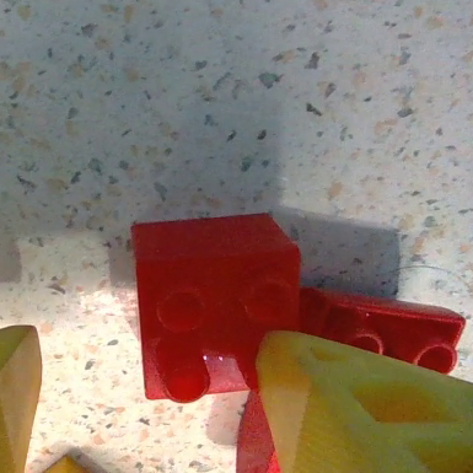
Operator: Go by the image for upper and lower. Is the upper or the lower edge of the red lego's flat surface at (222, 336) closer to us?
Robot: the upper edge
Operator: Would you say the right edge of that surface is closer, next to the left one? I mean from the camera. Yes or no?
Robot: no
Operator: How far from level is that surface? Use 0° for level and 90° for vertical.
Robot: 5 degrees
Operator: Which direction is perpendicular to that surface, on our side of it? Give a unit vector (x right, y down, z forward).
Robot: [0.22, 0.31, -0.92]
